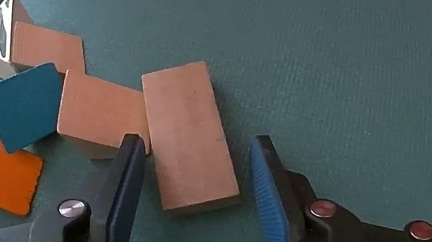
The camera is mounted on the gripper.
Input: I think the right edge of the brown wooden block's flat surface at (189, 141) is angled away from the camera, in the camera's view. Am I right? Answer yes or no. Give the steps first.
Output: Normal (right, down, forward): [-0.10, -0.44, -0.89]
Result: no
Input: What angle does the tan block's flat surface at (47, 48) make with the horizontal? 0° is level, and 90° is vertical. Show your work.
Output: Normal (right, down, forward): [0.59, -0.55, -0.59]
Up: [-0.10, -0.45, -0.89]
Result: 45°
